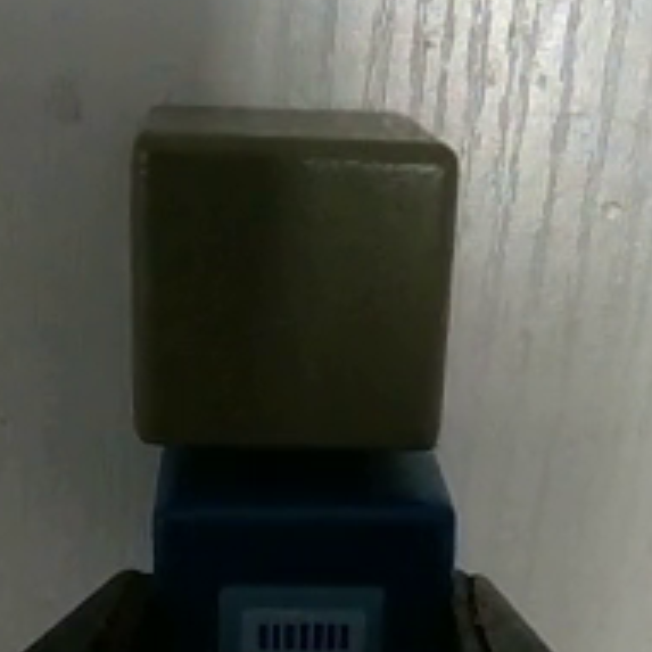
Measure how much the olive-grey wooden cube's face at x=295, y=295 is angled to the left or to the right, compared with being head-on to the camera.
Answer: 2 deg to the right
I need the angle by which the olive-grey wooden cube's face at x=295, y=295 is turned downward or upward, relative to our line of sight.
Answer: 12 deg downward
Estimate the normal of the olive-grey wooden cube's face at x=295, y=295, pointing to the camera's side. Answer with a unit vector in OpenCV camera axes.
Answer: (0.06, 0.23, -0.97)
